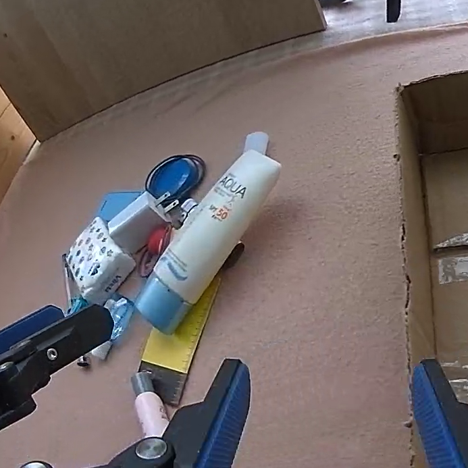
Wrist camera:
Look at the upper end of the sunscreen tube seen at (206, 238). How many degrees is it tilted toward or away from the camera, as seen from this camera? 0 degrees.
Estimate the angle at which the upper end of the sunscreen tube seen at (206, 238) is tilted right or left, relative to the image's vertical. Right by 34 degrees.
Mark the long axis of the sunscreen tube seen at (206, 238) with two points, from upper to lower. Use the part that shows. (266, 154) and (150, 325)
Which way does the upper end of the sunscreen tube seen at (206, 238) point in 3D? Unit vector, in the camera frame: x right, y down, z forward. x=0.57, y=-0.82, z=0.04
